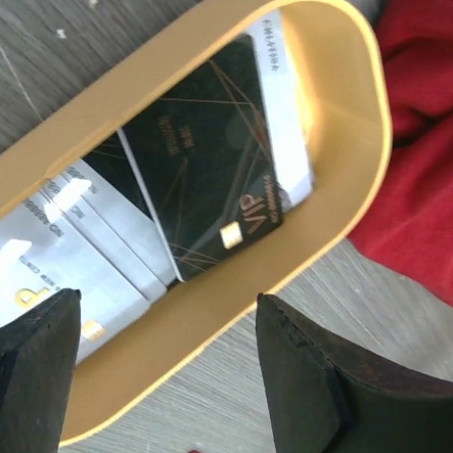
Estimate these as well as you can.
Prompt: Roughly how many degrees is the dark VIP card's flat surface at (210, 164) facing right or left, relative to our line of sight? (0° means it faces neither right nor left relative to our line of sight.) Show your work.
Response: Normal (right, down, forward): x=0.41, y=0.47, z=-0.78
Result: right by 24°

